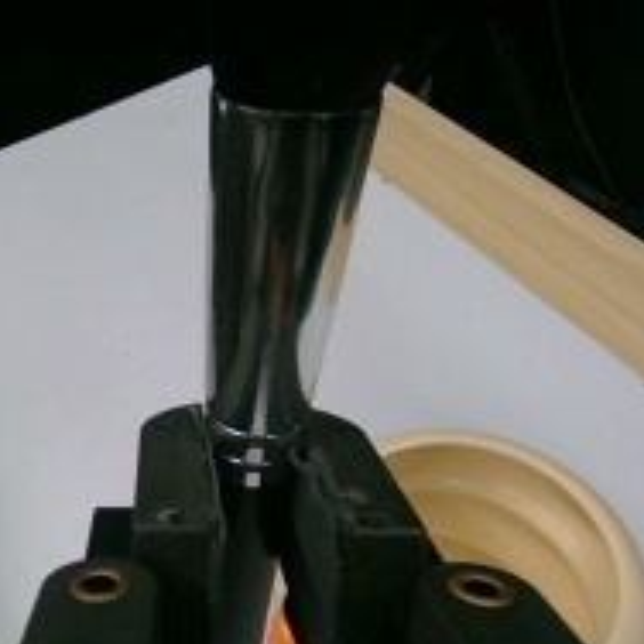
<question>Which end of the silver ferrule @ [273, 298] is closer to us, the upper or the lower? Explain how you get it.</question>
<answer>Ends: lower [249, 485]; upper [299, 97]
Axis, upper to lower (right, down, forward): (-0.14, 0.80, 0.58)
Result: Upper</answer>
